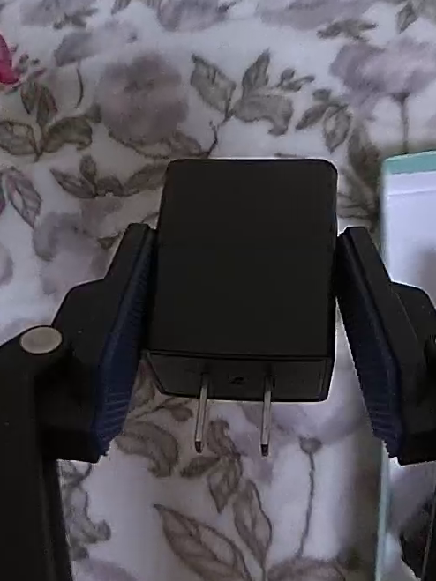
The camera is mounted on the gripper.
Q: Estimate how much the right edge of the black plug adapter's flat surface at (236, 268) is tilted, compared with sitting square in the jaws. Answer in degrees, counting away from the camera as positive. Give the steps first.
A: Normal (right, down, forward): [-0.08, -0.46, -0.88]
Line between the fingertips: [1.00, 0.01, -0.04]
Result: -3
